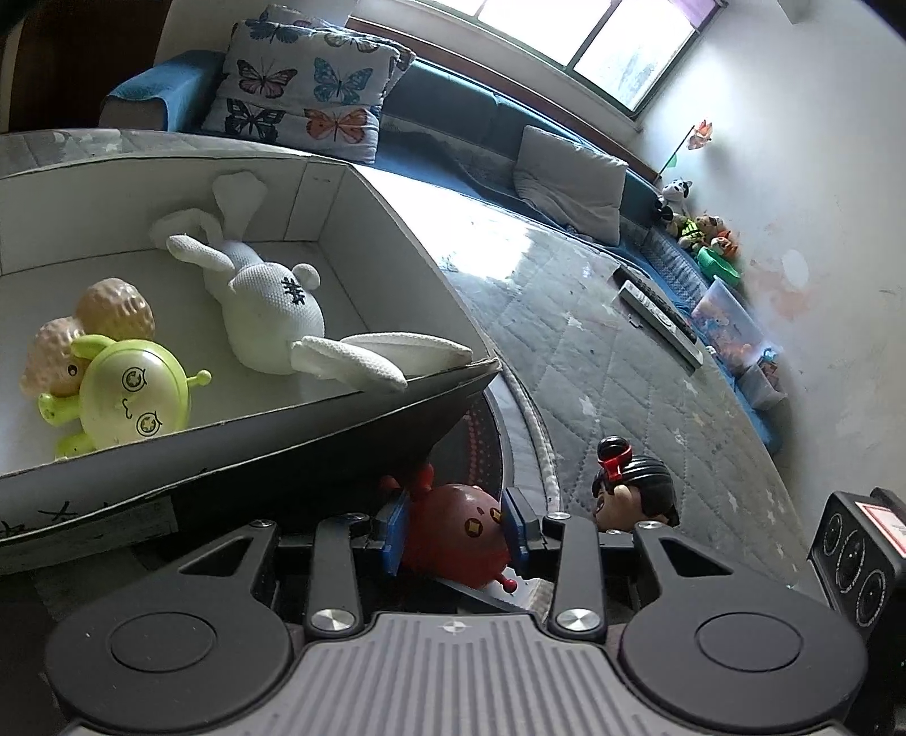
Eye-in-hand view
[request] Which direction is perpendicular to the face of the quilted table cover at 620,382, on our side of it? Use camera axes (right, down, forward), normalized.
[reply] [0.44, -0.64, -0.63]
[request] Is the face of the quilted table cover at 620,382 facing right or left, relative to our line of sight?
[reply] right
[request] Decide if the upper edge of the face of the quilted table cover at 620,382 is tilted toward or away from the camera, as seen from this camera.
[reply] away
